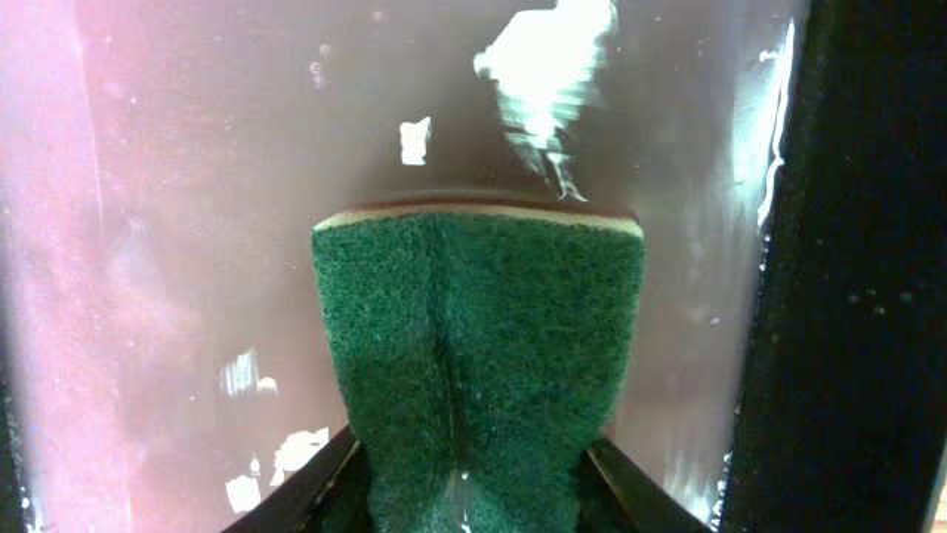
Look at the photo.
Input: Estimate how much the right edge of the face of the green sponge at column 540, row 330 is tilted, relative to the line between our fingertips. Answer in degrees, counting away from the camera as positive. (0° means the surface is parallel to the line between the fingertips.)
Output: -4
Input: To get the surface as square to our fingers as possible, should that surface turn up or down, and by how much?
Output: Turn it 11 degrees down.
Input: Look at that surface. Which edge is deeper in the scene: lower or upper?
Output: Lower.
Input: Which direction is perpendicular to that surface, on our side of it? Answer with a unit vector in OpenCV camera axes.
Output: x=-0.07, y=0.23, z=-0.97
